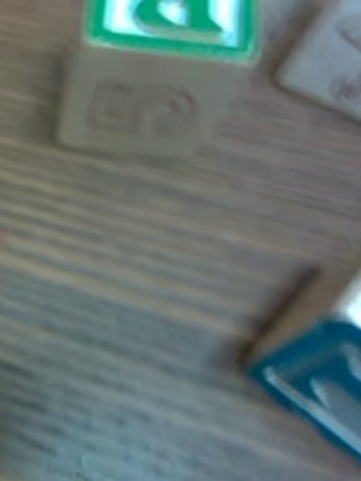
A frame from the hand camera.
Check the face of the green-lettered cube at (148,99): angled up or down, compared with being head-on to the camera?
Down
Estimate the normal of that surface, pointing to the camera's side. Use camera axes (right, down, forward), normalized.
[-0.04, 0.86, -0.50]
